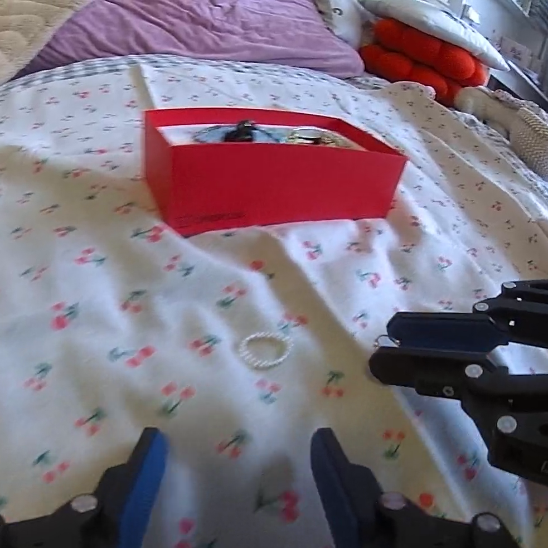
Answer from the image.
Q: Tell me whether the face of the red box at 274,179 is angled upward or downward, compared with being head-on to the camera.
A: Down
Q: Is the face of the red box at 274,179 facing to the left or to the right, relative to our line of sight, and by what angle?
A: 30 deg right
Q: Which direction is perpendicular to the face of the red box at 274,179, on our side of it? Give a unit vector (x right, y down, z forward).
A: x=0.45, y=0.61, z=-0.65
